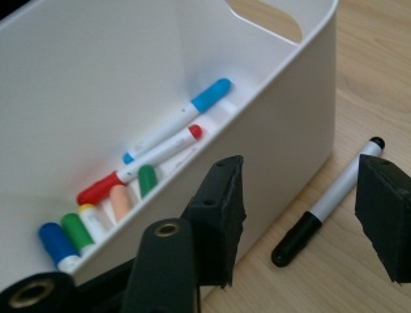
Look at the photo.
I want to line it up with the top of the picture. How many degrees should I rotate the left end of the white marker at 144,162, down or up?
Turn it 31 deg up.
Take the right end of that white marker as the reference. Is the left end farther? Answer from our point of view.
Yep.
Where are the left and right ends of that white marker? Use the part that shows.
77,202 and 200,128
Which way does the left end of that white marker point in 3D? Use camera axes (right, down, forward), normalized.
x=-0.84, y=0.53, z=0.08
